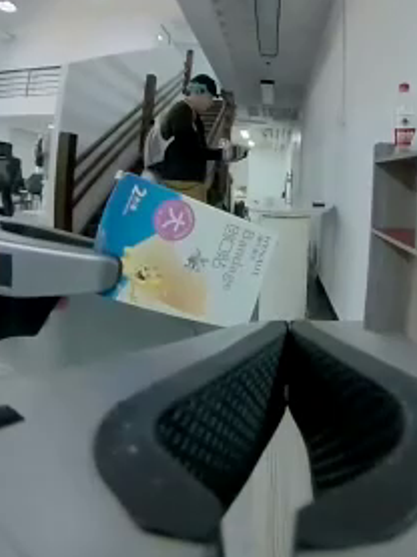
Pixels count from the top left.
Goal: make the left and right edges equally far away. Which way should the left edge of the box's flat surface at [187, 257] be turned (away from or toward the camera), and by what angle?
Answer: turn it away from the camera by 5 degrees
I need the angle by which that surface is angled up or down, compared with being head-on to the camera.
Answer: down by 8 degrees
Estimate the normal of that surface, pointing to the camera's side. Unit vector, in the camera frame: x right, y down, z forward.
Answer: x=0.16, y=0.20, z=-0.97
